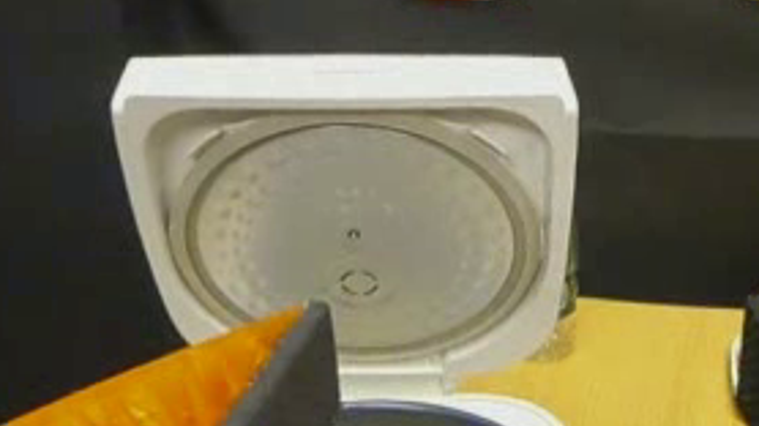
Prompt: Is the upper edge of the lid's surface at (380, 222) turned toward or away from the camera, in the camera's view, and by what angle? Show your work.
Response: Normal (right, down, forward): [-0.01, 0.65, -0.76]
Result: Toward the camera by 41 degrees.

